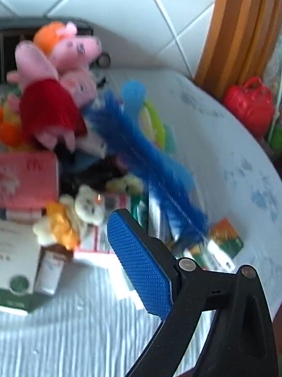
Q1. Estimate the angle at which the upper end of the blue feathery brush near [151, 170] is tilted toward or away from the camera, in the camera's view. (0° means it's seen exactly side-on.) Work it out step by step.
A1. Ends: upper [94, 103]; lower [202, 240]
Axis, lower to upper (right, down, forward): (-0.63, -0.76, -0.14)
Result: Toward by 8°

